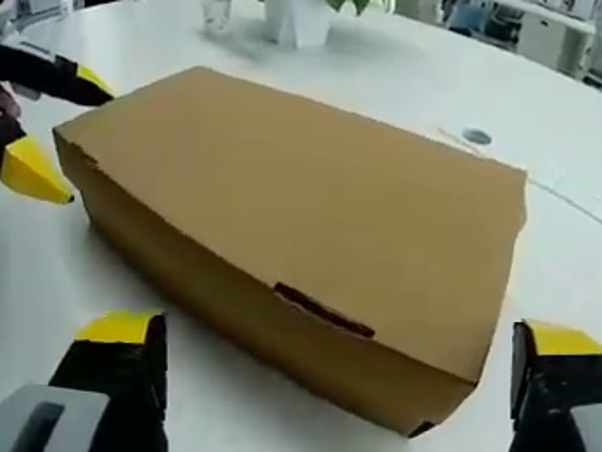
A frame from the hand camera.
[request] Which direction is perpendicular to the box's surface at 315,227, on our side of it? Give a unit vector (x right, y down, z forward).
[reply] [0.02, -0.72, -0.69]
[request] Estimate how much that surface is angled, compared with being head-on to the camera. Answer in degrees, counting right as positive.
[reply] 4
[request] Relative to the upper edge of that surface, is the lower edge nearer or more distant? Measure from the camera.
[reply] Nearer.
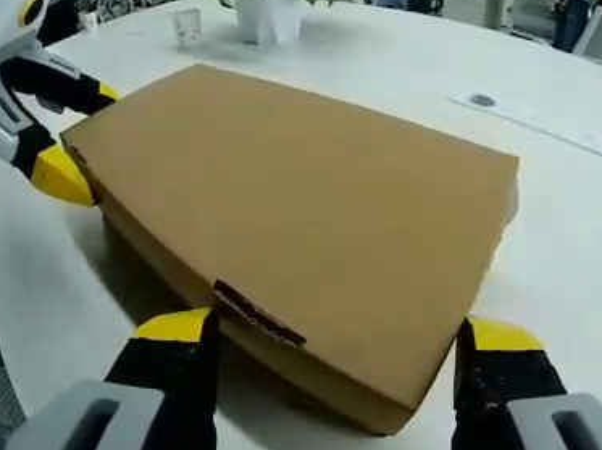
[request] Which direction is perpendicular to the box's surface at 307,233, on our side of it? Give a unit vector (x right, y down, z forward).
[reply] [-0.07, -0.69, -0.72]
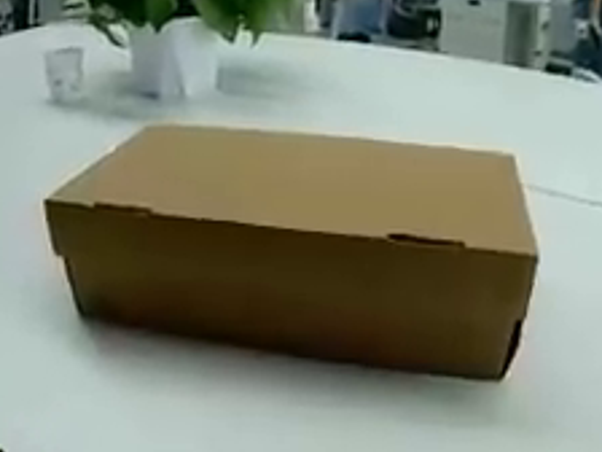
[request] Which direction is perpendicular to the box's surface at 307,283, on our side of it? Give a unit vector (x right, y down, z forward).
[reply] [-0.24, 0.49, -0.84]
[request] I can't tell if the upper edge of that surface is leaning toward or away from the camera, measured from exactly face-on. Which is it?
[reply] Toward the camera.
